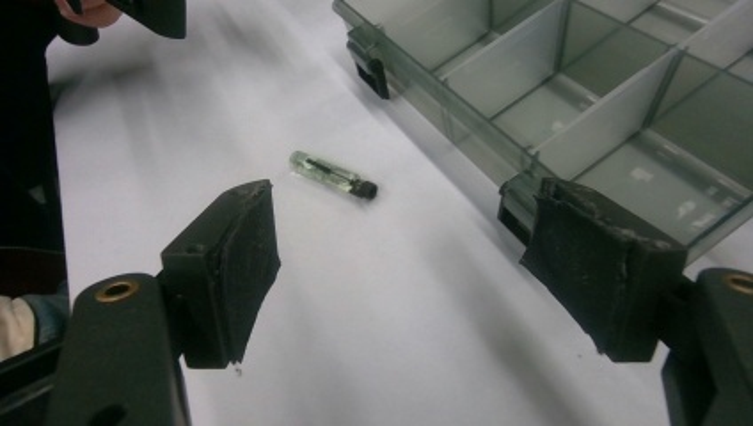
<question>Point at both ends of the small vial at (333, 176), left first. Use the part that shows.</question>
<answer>(290, 157) and (376, 194)</answer>
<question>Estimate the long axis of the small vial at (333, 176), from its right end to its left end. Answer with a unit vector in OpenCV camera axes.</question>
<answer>[-0.79, -0.36, 0.49]</answer>
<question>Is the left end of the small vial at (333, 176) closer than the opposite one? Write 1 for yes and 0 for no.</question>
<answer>0</answer>
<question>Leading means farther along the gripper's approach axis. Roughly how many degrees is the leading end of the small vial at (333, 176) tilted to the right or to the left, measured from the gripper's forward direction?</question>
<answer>54° left</answer>
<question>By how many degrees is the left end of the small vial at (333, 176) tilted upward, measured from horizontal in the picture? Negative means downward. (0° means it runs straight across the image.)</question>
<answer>23</answer>
